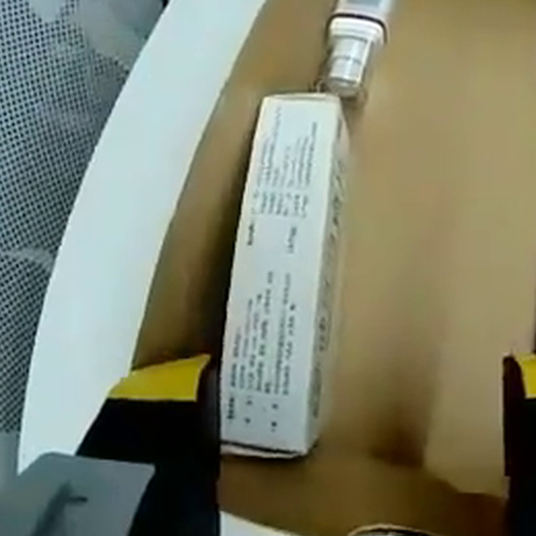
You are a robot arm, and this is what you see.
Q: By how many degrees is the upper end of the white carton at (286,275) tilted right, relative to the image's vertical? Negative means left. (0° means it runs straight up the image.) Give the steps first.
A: Ends: upper (313,93); lower (266,456)
Result: 7
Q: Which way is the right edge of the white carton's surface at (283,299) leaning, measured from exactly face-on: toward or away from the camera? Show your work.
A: Normal (right, down, forward): x=-0.19, y=-0.18, z=-0.96
Result: Toward the camera.
